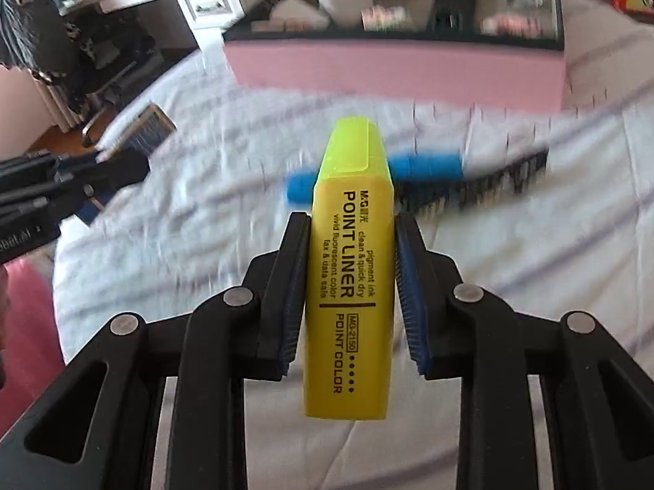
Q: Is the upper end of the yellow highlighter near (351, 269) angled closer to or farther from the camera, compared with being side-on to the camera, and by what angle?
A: 17 degrees farther
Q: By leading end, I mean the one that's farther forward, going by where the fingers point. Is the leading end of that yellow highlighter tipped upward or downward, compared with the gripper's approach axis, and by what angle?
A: 39 degrees up
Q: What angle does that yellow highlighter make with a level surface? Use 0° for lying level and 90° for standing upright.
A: 14 degrees
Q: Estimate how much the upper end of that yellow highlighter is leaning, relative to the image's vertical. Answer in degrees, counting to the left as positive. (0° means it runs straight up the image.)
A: -2
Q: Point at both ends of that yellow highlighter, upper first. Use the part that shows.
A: (356, 117) and (344, 419)
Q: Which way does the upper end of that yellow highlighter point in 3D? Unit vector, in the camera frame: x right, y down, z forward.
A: x=0.07, y=-0.95, z=0.31
